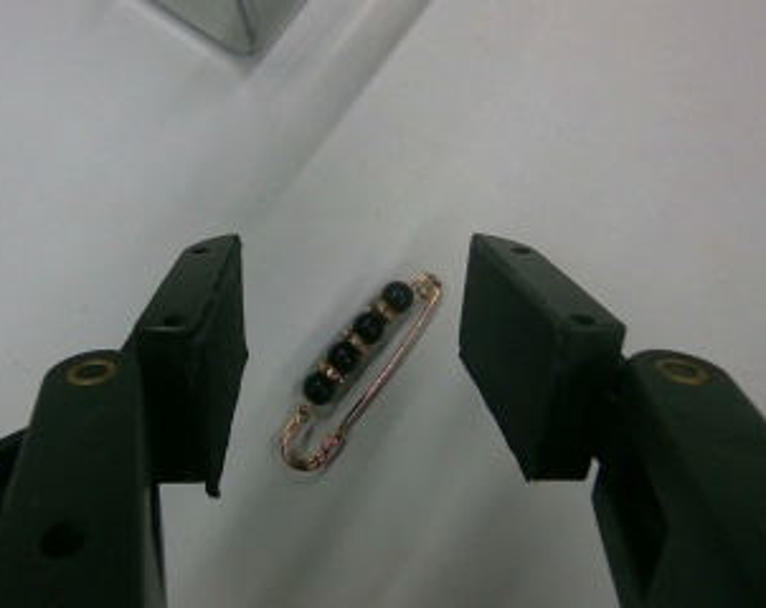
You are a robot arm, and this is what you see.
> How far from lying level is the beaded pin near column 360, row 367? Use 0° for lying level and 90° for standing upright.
1 deg.
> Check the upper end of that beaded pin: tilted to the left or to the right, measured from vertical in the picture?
Right.
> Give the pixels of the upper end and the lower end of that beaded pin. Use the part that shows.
column 427, row 270 and column 291, row 464
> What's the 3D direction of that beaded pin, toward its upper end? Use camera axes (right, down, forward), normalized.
(0.57, -0.82, 0.11)
